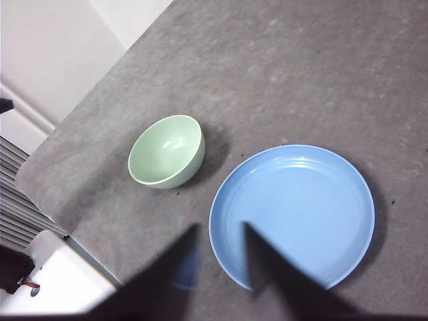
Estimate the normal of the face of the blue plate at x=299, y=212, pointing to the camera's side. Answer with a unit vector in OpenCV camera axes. [-0.38, -0.53, -0.75]
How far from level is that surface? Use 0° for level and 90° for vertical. 2°
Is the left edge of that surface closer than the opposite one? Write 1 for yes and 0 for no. 0
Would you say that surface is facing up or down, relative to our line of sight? up
